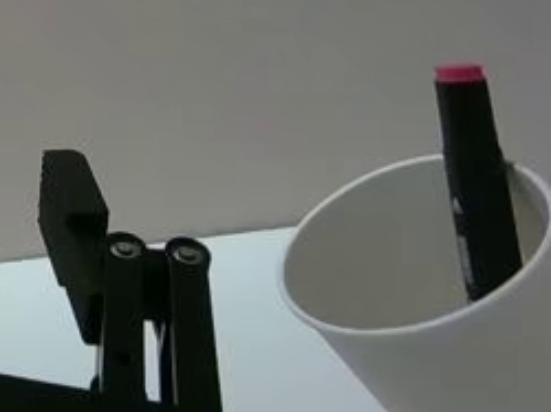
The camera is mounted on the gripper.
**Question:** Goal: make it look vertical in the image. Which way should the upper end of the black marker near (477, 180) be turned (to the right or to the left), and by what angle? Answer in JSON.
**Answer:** {"turn": "right", "degrees": 10}

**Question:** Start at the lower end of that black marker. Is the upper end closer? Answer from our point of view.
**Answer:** Yep

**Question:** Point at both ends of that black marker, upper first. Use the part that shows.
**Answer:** (459, 66) and (498, 303)

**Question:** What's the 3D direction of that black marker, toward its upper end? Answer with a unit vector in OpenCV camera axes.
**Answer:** [-0.07, -0.98, -0.20]

